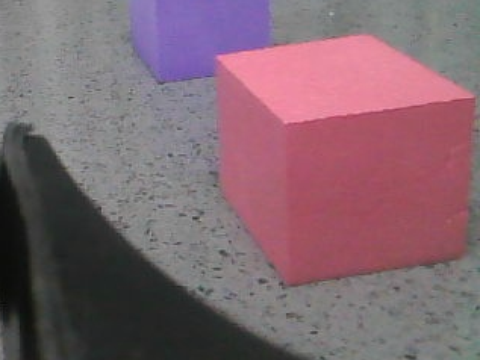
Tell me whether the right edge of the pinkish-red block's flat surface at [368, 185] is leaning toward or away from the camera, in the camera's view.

Away.

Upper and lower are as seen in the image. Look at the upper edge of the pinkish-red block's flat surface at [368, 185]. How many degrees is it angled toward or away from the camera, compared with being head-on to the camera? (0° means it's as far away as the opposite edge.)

Toward by 33 degrees.

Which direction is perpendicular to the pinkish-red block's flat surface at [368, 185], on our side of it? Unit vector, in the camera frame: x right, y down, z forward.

(0.32, 0.50, -0.81)

